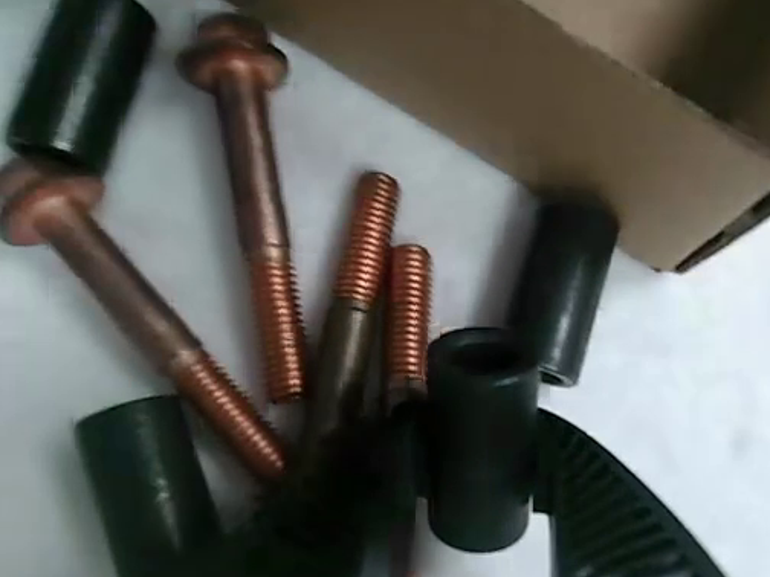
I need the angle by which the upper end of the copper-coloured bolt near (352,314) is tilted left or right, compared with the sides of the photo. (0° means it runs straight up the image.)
12 deg right.
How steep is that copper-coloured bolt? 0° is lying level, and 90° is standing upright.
7 deg.
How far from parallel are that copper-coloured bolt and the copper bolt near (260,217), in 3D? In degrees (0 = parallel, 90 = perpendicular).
23 deg.
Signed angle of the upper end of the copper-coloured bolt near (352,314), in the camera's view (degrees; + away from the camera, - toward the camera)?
16
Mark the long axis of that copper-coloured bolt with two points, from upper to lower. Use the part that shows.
(382,173) and (322,457)
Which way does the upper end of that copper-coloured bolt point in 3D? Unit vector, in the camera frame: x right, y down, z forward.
x=0.18, y=-0.93, z=0.31
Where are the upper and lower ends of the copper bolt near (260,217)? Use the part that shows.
(225,14) and (292,400)
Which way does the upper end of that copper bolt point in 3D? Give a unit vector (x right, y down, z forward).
x=-0.17, y=-0.98, z=0.13
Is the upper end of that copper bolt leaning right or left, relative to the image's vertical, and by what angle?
10 deg left.
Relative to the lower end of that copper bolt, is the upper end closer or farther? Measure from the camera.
Farther.
